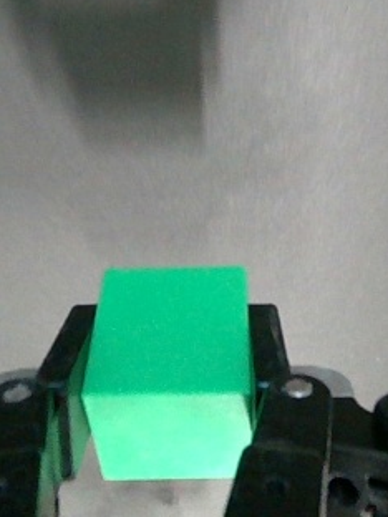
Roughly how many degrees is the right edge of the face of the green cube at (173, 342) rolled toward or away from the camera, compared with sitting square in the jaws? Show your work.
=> Normal (right, down, forward): x=0.01, y=-0.67, z=-0.74
Line between the fingertips: x=1.00, y=-0.01, z=-0.04
Result: 3° away.
